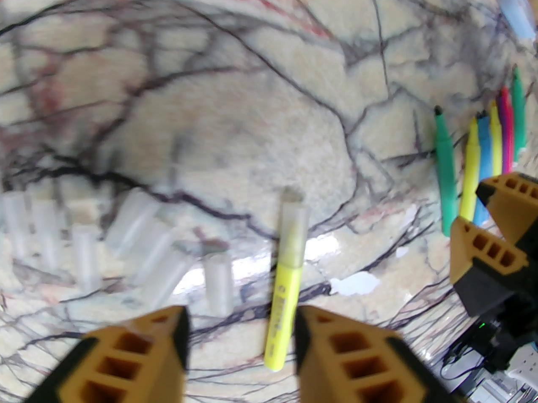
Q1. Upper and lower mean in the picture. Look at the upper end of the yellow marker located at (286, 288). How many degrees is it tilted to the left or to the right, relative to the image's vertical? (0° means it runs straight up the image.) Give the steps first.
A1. Ends: upper (296, 201); lower (272, 370)
Result: Right by 8°

